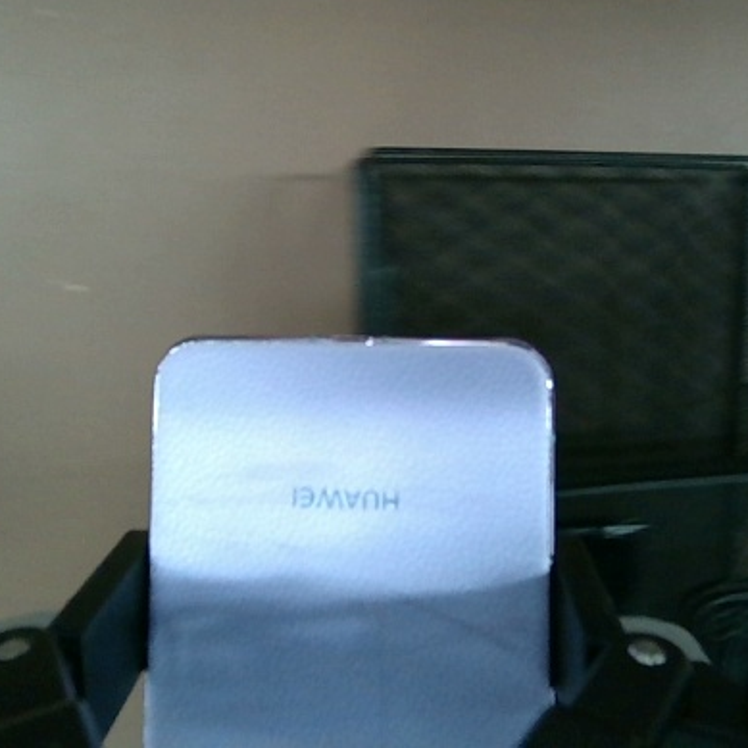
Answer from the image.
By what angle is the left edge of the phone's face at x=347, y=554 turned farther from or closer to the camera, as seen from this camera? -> 7° farther from the camera.
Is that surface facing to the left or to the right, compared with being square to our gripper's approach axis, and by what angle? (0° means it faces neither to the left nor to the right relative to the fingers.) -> 2° to the left.
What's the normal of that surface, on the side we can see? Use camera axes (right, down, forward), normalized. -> (-0.08, 0.00, -1.00)
